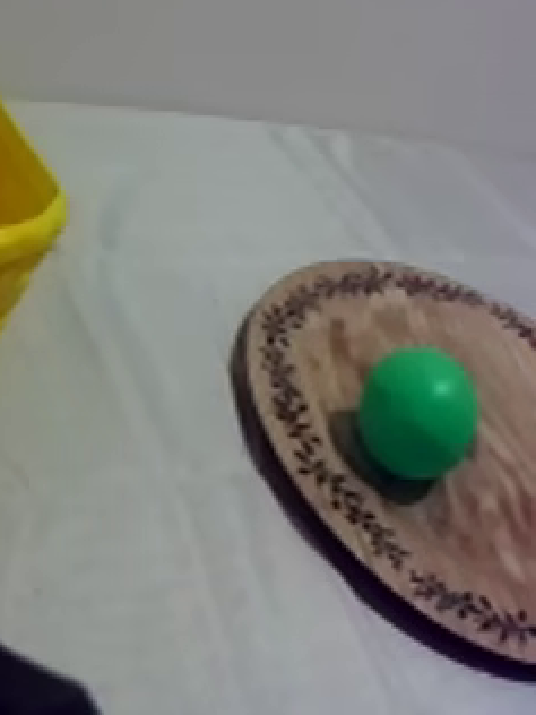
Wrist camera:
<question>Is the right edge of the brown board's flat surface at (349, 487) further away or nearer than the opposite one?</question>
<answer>Further away</answer>
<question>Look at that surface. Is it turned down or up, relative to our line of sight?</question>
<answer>Up</answer>
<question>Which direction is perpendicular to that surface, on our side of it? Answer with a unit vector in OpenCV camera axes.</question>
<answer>x=0.38, y=-0.74, z=-0.55</answer>
